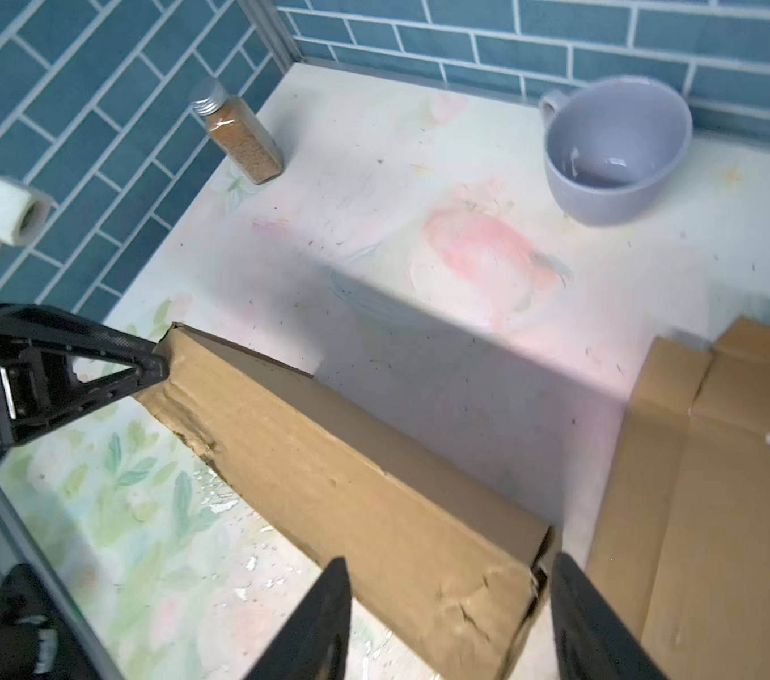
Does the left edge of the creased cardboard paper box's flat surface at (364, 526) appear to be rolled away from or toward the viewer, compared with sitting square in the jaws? Away from the viewer
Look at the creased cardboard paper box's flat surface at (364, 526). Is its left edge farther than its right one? Yes
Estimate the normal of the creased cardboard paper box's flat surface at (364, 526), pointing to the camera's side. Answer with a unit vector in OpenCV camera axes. [-0.33, -0.50, -0.80]
